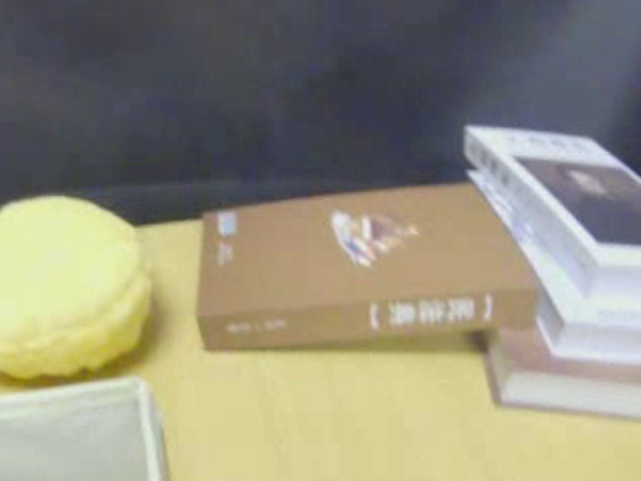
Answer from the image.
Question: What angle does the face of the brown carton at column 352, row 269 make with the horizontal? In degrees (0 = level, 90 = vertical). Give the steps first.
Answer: Normal (right, down, forward): x=-0.11, y=-0.84, z=-0.53
Up: x=0.05, y=-0.84, z=-0.54
Result: 9°

